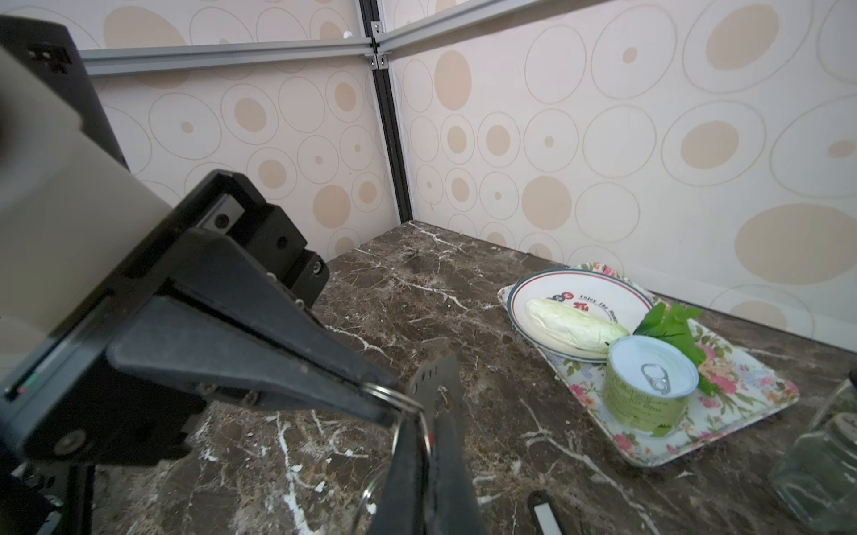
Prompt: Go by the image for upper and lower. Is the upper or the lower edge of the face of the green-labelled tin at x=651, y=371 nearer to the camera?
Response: the lower edge

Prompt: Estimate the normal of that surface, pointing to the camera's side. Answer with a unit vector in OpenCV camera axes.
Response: (-0.18, -0.83, -0.52)

